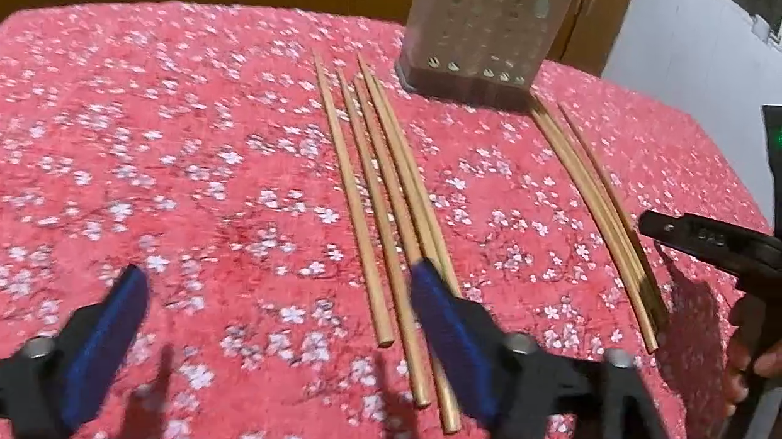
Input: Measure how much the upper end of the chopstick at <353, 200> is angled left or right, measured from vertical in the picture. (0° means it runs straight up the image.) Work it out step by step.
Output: Ends: upper <314, 54>; lower <386, 347>
Result: left by 14°
